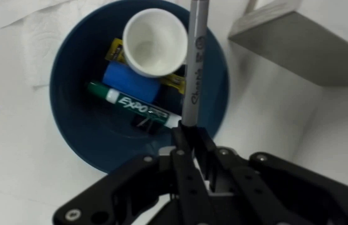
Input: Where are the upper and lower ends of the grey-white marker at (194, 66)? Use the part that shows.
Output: (200, 0) and (189, 126)
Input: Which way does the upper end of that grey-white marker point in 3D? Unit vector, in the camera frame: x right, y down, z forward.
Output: (0.05, -0.95, -0.31)
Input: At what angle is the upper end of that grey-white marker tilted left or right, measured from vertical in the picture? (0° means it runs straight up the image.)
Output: right by 5 degrees
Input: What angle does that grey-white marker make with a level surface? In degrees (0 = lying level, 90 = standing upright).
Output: 10 degrees
